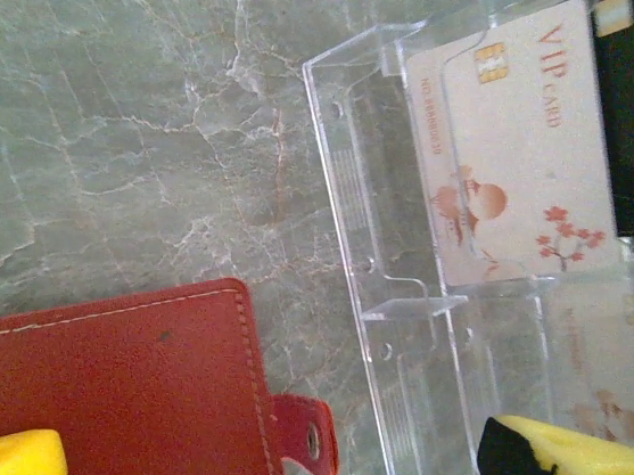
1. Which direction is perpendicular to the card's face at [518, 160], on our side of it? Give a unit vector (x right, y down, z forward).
x=-0.34, y=0.16, z=-0.93
